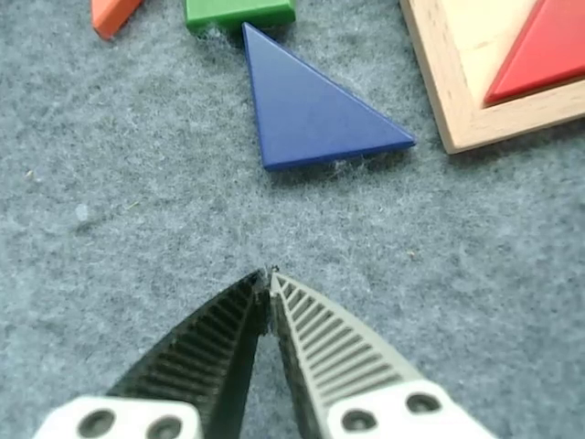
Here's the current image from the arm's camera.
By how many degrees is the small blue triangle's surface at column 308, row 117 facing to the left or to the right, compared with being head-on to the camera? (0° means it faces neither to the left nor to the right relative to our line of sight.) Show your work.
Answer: Normal (right, down, forward): x=-0.09, y=-0.06, z=-0.99
Result: 3 deg to the left
